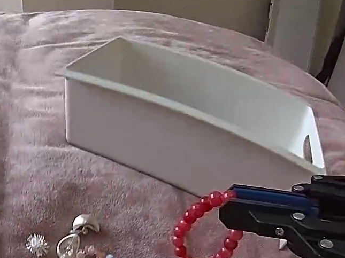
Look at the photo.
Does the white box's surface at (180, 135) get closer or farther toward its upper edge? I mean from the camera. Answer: closer
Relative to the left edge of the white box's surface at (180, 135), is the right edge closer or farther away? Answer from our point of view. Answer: closer
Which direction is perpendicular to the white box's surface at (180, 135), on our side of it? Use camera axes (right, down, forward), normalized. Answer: [-0.32, 0.53, -0.78]
